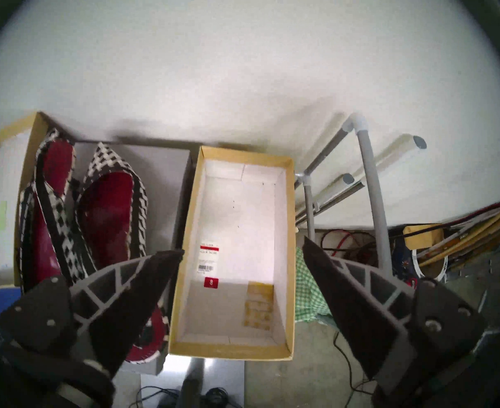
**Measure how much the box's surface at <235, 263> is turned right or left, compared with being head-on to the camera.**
right by 7°

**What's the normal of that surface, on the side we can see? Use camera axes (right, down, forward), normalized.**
[0.18, -0.34, -0.92]

